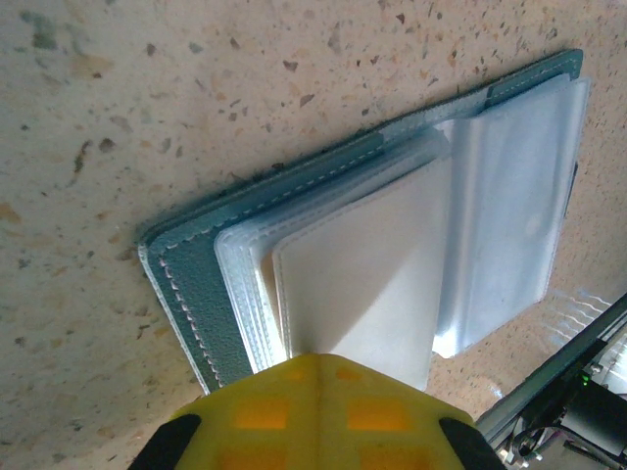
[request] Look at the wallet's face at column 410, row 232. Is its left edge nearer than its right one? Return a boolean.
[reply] true
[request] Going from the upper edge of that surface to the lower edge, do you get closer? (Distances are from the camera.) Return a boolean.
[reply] false
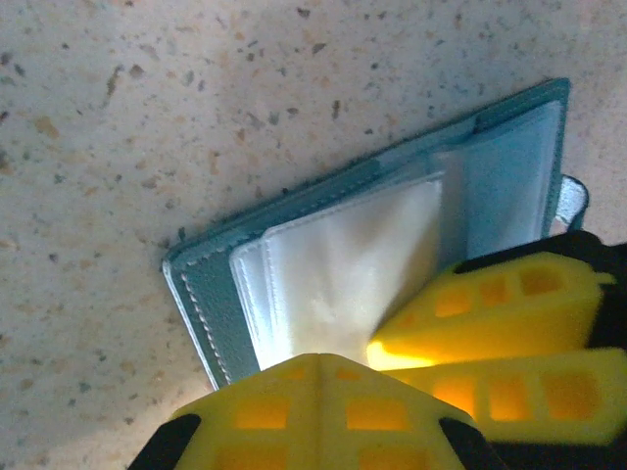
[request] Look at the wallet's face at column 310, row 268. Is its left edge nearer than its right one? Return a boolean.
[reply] true
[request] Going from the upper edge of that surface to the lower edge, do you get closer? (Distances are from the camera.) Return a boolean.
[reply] false
